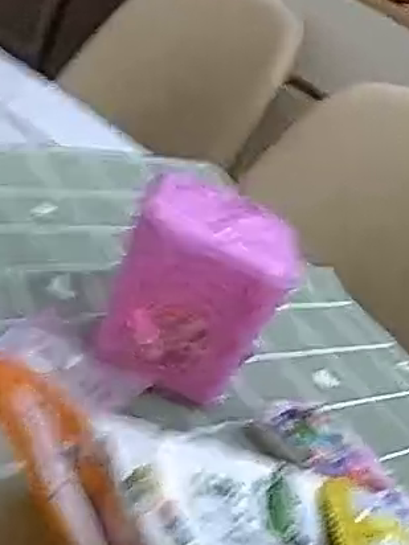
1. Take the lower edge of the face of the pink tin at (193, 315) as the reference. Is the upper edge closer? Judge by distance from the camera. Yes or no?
yes
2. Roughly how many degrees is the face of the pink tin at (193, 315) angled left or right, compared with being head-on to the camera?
7° left
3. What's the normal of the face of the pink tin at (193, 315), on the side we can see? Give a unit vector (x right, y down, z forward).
x=-0.10, y=0.46, z=-0.88
